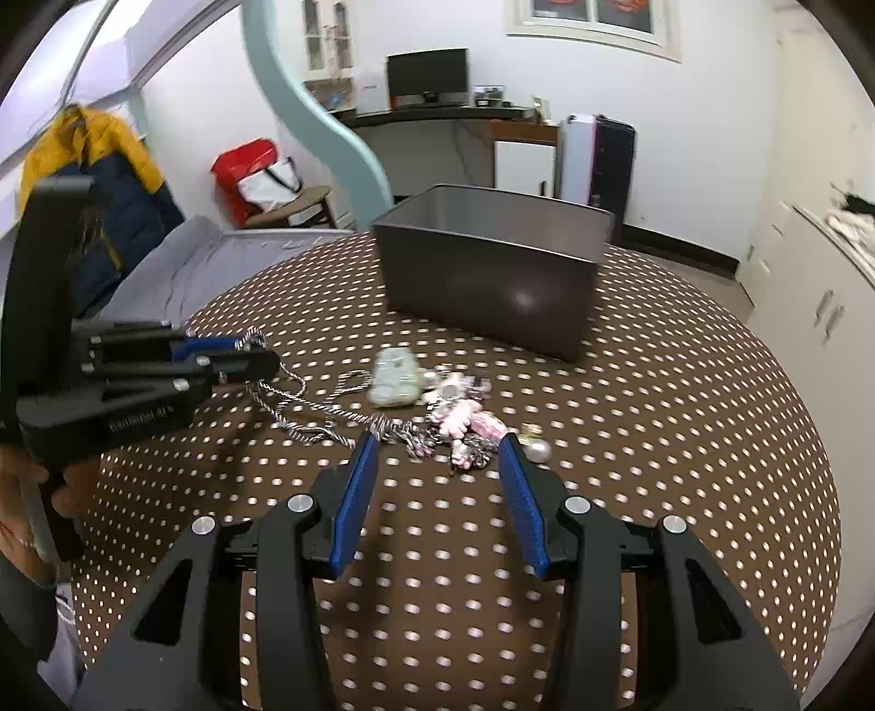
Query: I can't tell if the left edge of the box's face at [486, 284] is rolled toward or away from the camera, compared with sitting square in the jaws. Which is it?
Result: away from the camera
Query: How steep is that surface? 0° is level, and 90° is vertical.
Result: 89°
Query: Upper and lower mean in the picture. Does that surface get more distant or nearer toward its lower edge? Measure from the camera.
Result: more distant
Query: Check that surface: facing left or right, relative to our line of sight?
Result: left
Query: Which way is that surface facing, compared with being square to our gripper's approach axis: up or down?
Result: down
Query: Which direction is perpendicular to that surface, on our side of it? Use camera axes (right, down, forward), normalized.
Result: x=-0.47, y=0.65, z=-0.60
